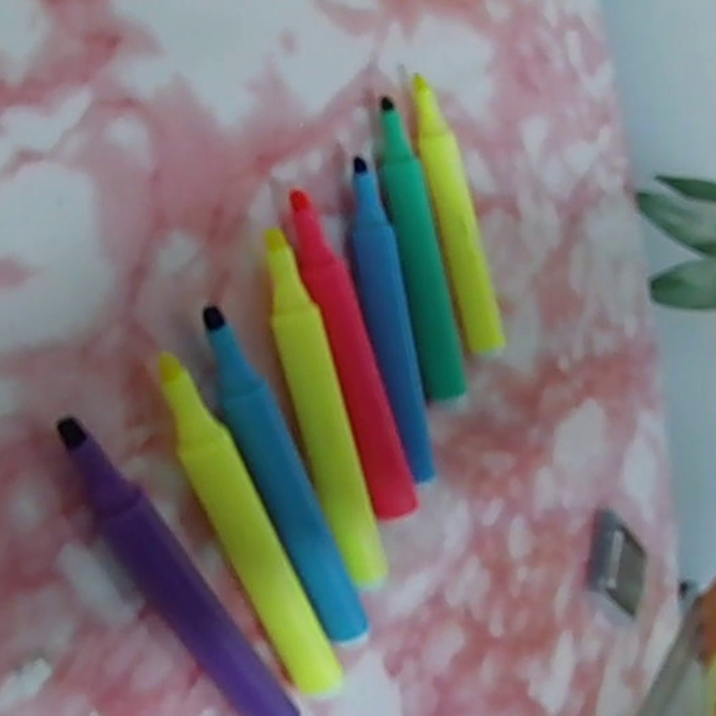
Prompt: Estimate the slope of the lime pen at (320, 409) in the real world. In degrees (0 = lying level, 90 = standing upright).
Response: 2°

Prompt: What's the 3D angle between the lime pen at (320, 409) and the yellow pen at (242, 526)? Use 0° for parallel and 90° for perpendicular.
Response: 10°

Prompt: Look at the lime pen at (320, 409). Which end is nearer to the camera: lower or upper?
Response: upper

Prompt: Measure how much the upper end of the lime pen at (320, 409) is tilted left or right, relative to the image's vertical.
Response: 15° left

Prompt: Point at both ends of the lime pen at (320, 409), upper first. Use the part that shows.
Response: (273, 229) and (369, 587)

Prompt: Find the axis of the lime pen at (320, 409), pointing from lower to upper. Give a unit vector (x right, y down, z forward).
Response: (-0.24, -0.95, -0.21)

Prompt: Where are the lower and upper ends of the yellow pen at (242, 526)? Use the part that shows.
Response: (326, 695) and (163, 353)

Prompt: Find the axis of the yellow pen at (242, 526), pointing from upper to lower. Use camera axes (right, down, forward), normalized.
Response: (0.33, 0.88, 0.35)

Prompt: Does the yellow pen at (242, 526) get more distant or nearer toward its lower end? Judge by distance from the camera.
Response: more distant

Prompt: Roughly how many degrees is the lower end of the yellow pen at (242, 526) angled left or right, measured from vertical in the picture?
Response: 25° right

